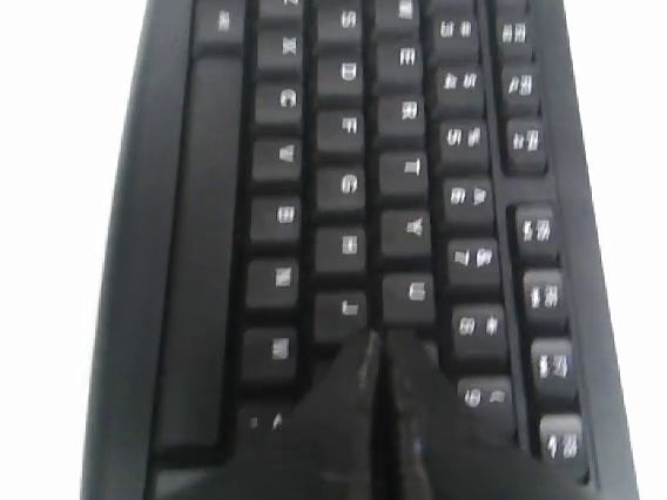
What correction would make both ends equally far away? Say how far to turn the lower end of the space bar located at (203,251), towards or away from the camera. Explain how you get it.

Ends: lower (187,451); upper (217,56)
Axis, upper to lower (right, down, forward): (0.00, 0.95, -0.30)
Result: turn it 19 deg away from the camera

